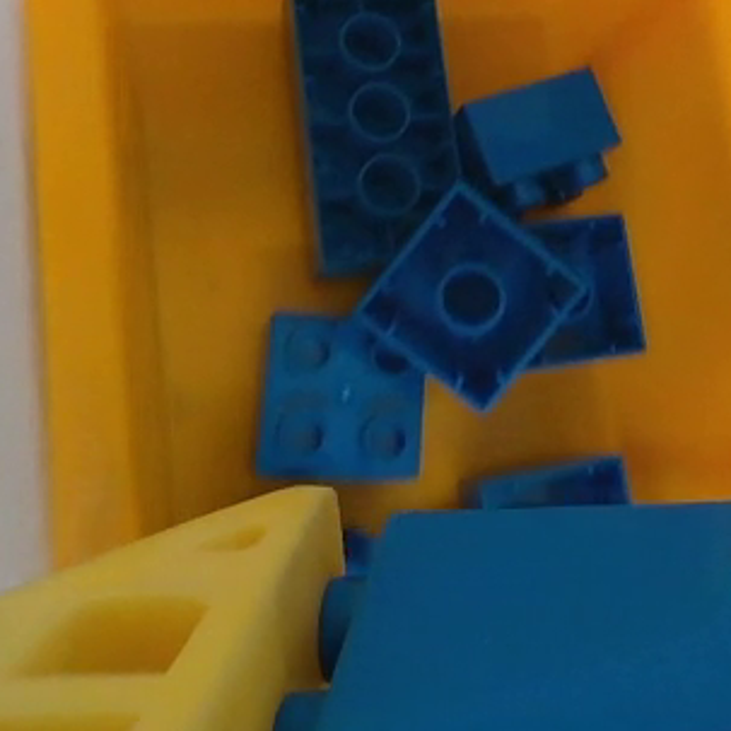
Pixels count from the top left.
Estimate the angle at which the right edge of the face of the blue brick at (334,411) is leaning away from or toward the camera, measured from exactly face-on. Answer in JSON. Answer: {"direction": "away", "degrees": 6}
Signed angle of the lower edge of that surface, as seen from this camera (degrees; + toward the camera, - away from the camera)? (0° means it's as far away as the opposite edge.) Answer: -4
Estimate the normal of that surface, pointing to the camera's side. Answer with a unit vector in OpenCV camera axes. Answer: (0.14, 0.02, -0.99)
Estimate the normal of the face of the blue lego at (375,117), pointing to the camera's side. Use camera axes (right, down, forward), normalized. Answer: (0.11, -0.07, -0.99)
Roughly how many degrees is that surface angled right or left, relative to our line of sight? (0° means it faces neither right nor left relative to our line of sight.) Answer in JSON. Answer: {"direction": "right", "degrees": 7}
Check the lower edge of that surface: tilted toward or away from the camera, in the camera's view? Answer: toward
